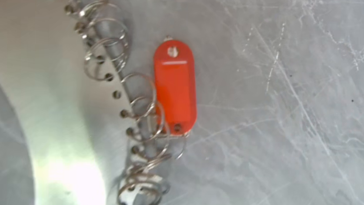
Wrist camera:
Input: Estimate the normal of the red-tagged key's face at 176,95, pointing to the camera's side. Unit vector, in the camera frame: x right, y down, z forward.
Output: x=-0.04, y=0.12, z=-0.99
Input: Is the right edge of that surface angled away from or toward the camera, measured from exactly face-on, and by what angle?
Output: Toward by 4°
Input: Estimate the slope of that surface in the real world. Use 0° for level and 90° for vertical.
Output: 8°
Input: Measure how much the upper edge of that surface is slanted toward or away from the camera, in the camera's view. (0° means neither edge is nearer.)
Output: Toward by 6°
